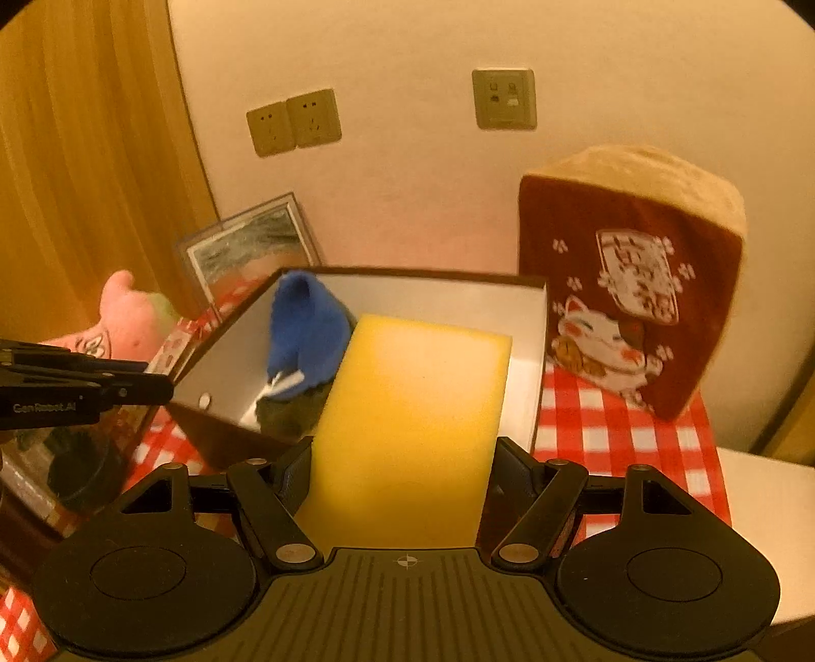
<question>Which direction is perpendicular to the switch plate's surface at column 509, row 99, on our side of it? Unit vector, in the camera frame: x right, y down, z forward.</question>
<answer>[-0.24, 0.60, -0.76]</answer>
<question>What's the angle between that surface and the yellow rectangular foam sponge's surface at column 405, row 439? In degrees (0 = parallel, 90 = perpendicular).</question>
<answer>70°</answer>
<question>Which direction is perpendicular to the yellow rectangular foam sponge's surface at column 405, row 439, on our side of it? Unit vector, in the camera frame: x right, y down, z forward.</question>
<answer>[-0.05, -0.53, -0.85]</answer>
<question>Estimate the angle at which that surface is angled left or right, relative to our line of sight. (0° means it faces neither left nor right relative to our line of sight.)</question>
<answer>3° left</answer>
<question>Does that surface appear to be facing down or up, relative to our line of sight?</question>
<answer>up</answer>
